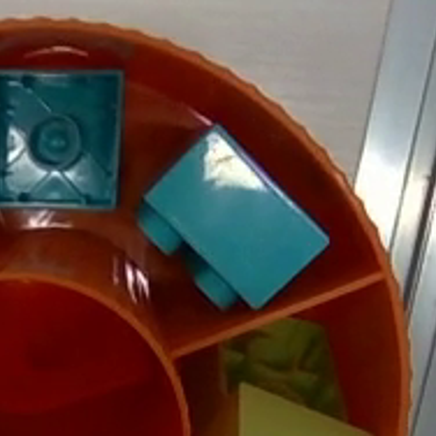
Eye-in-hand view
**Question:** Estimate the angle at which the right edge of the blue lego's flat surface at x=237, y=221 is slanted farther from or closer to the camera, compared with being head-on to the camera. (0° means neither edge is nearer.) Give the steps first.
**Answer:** Normal (right, down, forward): (0.16, 0.05, -0.99)
Result: Farther from the camera by 11°

